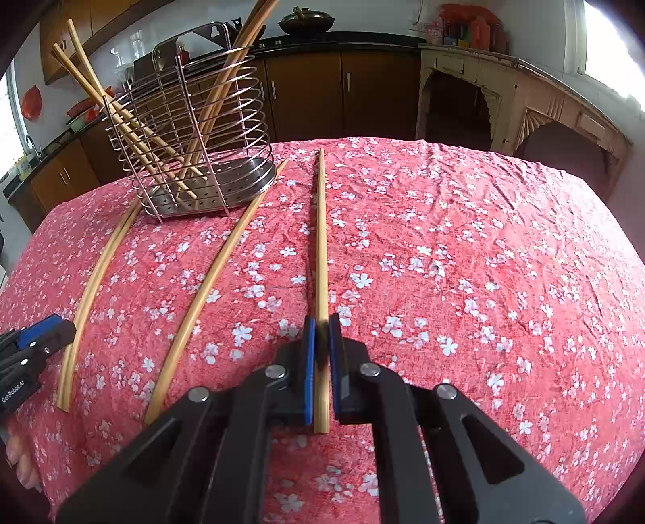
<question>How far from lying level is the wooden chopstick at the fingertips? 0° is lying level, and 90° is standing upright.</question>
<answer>0°</answer>
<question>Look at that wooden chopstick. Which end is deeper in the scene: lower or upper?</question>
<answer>Upper</answer>
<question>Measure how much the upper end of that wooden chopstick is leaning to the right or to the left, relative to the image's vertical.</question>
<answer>0°</answer>
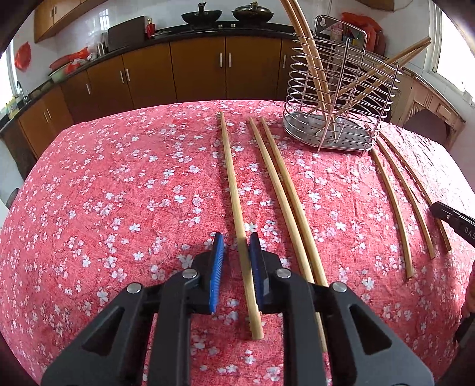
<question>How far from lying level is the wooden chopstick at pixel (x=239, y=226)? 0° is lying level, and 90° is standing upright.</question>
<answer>0°</answer>
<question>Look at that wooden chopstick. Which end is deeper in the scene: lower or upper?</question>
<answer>Upper</answer>
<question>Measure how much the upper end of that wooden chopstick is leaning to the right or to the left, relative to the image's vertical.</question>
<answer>Left by 9°</answer>
